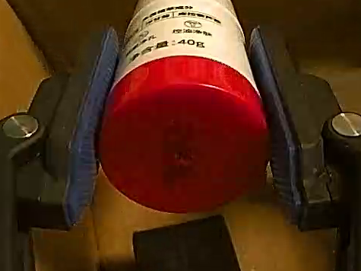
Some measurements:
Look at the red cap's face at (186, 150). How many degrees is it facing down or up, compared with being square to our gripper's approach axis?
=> Down by 1°.
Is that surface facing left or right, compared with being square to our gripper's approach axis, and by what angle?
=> Left by 1°.
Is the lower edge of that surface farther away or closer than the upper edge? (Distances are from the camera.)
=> Farther away.
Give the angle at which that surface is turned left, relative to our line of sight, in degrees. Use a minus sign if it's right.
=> 0
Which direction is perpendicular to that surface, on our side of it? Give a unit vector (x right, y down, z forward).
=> x=-0.01, y=0.68, z=-0.73
